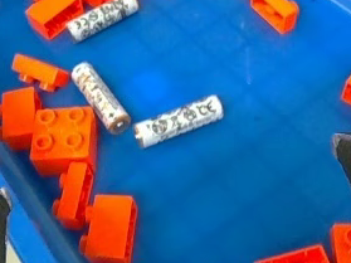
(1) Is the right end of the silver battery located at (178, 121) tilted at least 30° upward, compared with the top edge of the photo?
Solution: nope
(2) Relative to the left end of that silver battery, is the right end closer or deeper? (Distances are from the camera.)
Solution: deeper
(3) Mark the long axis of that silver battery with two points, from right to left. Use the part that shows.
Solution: (221, 105) and (135, 137)
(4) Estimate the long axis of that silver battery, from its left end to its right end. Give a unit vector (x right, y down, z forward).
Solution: [0.89, -0.33, 0.30]
